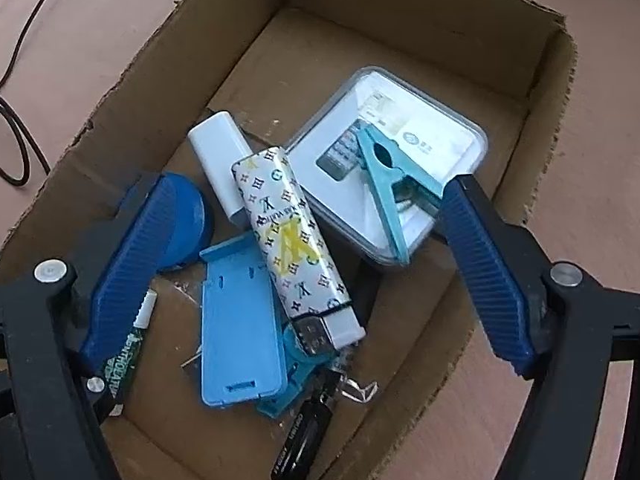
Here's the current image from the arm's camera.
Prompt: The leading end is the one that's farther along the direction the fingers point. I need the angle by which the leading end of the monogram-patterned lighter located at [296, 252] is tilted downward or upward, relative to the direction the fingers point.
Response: upward by 42 degrees

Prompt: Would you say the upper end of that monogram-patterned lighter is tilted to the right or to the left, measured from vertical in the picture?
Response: to the left

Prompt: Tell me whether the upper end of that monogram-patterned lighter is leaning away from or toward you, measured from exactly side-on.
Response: away from me

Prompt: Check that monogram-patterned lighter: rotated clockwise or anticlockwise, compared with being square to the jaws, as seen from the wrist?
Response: anticlockwise

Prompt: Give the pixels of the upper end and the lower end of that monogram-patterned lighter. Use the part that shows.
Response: [255, 153] and [339, 350]

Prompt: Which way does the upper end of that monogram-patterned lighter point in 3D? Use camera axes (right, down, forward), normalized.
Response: x=-0.39, y=-0.91, z=0.17

